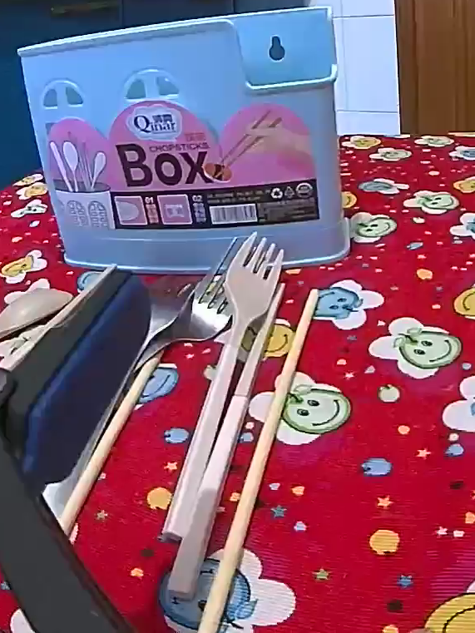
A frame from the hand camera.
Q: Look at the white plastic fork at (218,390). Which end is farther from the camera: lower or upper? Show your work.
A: Ends: lower (172,539); upper (269,238)
Axis, upper to lower (right, down, forward): x=-0.24, y=0.67, z=-0.71
Result: Upper.
